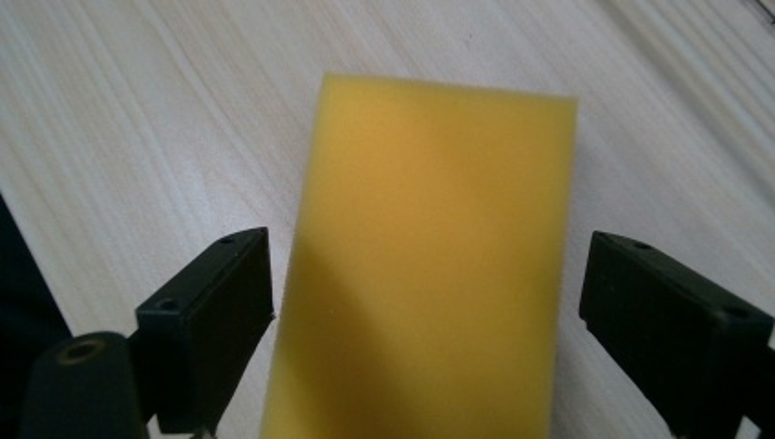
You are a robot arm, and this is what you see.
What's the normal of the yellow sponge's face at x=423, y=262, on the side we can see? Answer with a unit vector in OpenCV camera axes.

x=-0.06, y=-0.12, z=-0.99

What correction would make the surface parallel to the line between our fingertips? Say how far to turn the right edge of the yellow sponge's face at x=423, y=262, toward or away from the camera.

turn it away from the camera by 4°

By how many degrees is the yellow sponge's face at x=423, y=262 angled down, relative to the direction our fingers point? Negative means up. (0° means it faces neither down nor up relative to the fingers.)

-25

